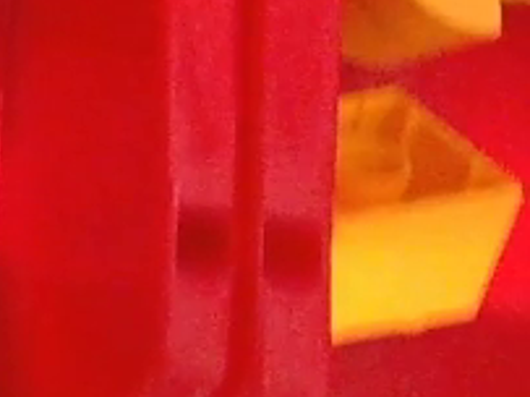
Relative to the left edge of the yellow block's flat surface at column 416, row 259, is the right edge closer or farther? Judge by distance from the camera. farther
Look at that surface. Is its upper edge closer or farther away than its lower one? closer
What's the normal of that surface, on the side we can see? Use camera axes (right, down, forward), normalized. (0.52, 0.44, -0.73)
